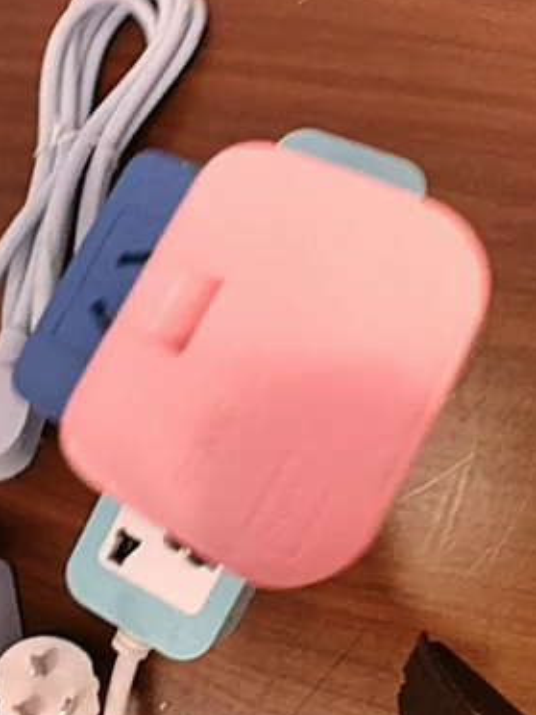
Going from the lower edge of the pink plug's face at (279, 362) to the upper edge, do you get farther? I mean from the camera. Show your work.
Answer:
Normal (right, down, forward): x=-0.22, y=-0.25, z=-0.94
Result: yes
